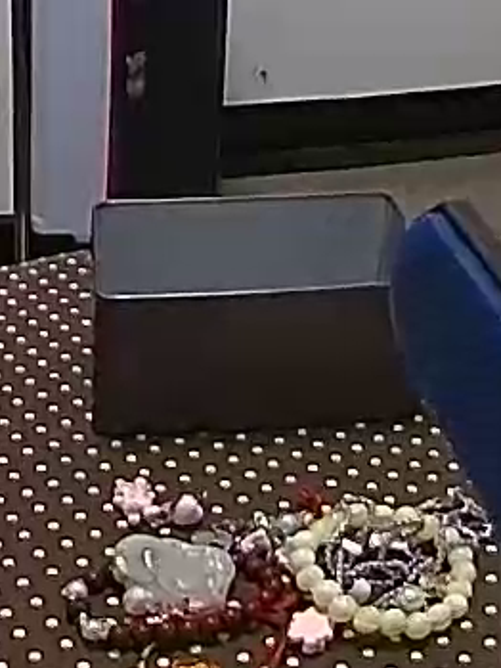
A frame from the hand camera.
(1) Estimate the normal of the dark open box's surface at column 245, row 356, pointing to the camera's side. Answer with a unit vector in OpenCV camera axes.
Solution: [0.15, 0.51, -0.85]
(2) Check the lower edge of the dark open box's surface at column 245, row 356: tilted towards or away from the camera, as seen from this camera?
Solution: Away from the camera
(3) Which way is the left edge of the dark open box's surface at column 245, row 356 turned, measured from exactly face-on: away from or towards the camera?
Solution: Towards the camera
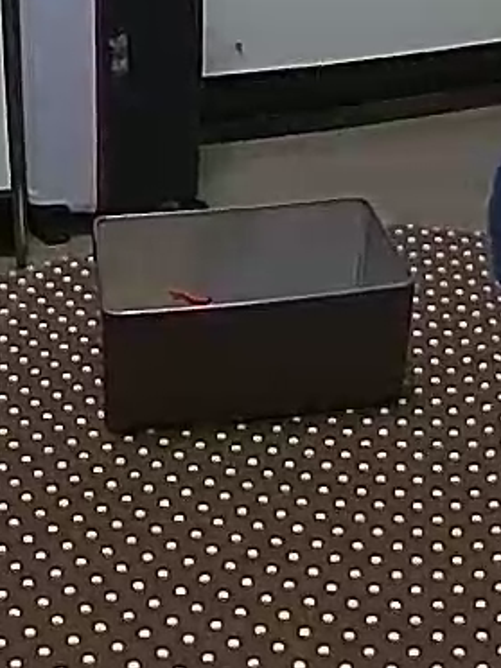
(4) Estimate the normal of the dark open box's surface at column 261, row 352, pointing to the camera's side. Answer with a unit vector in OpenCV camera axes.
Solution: [0.19, 0.55, -0.82]
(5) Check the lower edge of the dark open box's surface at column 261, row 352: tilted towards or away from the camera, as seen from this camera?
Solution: Away from the camera
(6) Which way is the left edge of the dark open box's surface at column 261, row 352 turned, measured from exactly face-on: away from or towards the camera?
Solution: Towards the camera
